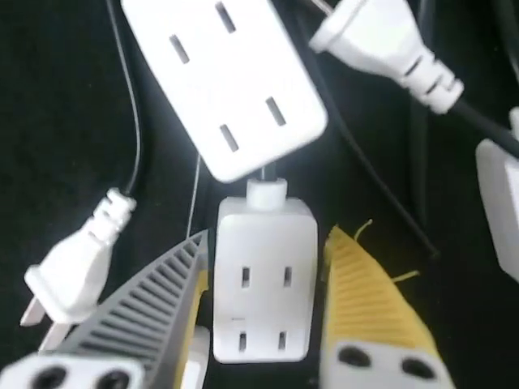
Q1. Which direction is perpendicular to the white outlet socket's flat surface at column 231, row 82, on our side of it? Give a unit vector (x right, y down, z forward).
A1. (-0.04, 0.33, -0.94)

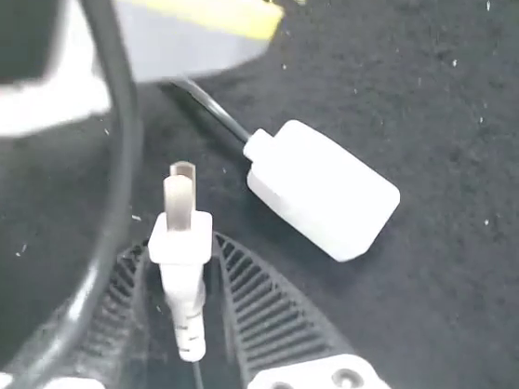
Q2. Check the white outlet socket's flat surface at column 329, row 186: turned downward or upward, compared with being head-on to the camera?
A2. upward

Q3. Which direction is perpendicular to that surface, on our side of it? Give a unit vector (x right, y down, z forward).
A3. (0.11, -0.30, -0.95)

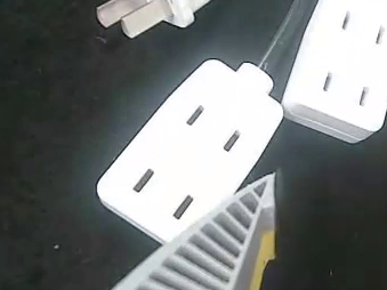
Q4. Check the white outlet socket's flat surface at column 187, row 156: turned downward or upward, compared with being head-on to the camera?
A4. upward

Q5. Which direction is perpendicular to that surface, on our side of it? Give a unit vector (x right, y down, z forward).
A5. (0.06, -0.23, -0.97)

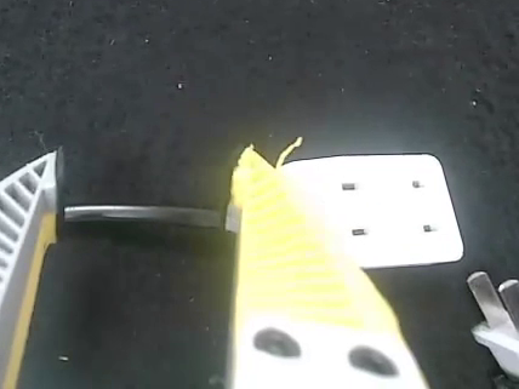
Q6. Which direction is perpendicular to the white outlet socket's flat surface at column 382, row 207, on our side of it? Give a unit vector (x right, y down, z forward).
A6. (0.40, -0.19, -0.89)

